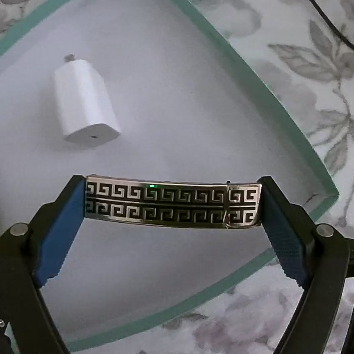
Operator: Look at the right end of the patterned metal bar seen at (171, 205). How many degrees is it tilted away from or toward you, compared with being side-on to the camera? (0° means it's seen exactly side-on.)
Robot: toward by 3 deg
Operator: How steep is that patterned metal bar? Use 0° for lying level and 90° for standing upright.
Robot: 3 deg
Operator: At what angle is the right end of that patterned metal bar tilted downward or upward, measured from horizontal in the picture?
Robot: down by 4 deg
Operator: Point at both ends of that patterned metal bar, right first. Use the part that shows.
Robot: (261, 208) and (82, 194)
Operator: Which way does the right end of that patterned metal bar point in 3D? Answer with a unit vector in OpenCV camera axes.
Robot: (1.00, 0.07, -0.03)
